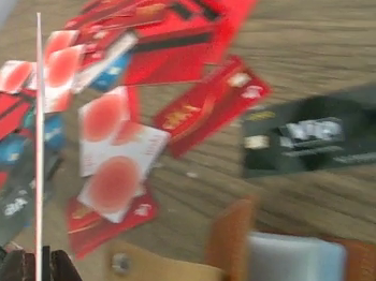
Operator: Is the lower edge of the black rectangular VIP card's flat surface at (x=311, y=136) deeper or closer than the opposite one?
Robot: closer
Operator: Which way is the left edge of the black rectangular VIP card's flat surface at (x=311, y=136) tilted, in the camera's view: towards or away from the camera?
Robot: away
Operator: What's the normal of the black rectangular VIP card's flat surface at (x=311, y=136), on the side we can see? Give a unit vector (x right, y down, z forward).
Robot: [-0.47, -0.44, -0.76]
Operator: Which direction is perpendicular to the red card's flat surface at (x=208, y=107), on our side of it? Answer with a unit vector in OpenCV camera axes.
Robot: [-0.47, -0.44, -0.76]
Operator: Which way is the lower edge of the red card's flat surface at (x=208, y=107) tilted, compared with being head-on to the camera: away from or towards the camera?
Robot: towards
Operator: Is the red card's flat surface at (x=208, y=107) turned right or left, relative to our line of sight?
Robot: left
